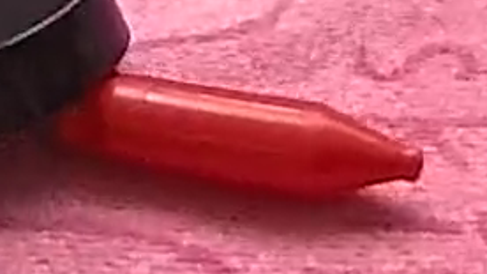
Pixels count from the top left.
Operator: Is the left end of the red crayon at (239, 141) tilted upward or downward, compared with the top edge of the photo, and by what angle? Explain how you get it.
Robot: Ends: left (57, 109); right (422, 168)
Result: 9° up
